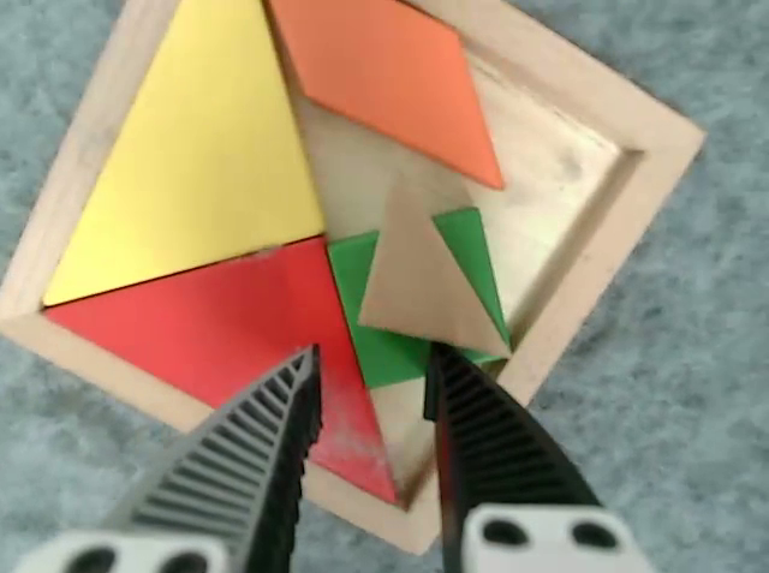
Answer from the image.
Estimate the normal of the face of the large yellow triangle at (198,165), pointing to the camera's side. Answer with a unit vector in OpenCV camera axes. [-0.05, 0.21, -0.98]
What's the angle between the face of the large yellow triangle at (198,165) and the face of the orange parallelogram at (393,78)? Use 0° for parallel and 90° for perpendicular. 3°
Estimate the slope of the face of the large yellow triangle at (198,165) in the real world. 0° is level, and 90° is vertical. 1°
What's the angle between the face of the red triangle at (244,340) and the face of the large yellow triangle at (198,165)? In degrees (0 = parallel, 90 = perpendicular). 2°
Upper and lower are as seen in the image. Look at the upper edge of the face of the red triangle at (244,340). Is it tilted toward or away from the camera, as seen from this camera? Toward
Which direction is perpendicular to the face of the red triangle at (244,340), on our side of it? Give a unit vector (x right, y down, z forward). [-0.02, 0.22, -0.97]
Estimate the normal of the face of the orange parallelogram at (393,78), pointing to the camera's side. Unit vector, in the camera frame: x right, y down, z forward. [0.00, 0.21, -0.98]
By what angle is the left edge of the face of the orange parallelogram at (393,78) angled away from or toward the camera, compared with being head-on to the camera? Toward by 1°
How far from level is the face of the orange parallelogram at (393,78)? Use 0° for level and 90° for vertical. 3°
